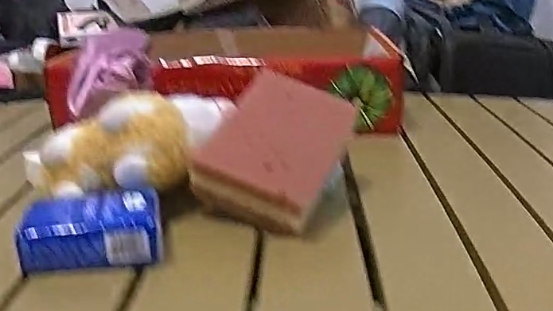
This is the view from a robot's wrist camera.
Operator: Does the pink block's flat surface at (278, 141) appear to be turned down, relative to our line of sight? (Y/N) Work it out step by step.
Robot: Normal (right, down, forward): x=0.11, y=-0.72, z=-0.69
Result: N
